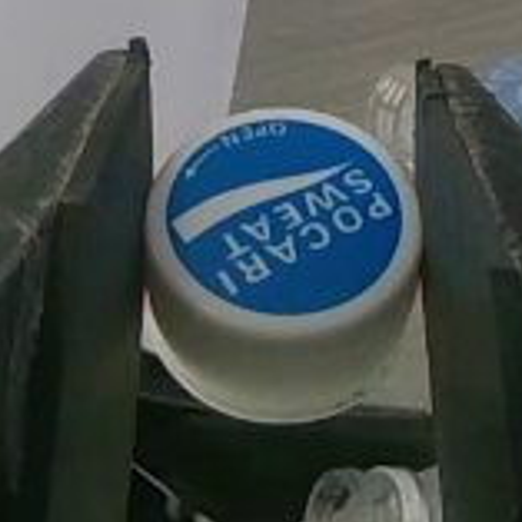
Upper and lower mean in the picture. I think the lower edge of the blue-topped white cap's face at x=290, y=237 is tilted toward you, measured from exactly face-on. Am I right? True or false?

True.

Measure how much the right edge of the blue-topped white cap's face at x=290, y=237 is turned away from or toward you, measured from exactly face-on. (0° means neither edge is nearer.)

6 deg away from me.

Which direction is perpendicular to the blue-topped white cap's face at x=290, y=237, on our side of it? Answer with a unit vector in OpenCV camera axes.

[0.07, -0.54, -0.84]

